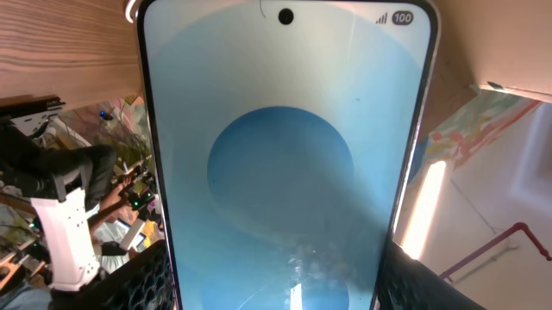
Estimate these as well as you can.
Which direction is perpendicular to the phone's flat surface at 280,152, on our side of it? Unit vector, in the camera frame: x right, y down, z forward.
x=0.03, y=0.35, z=-0.94

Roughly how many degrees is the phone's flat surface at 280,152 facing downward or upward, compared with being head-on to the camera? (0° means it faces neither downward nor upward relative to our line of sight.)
down by 20 degrees

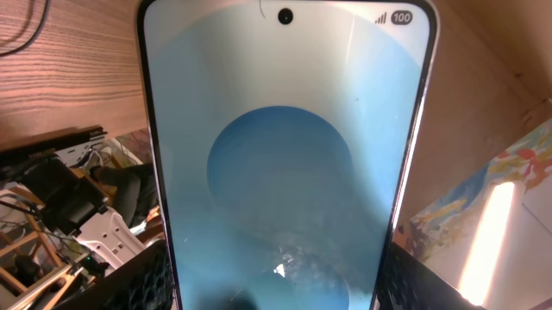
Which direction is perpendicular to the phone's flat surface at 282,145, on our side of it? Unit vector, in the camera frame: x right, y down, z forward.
x=-0.08, y=0.37, z=-0.93

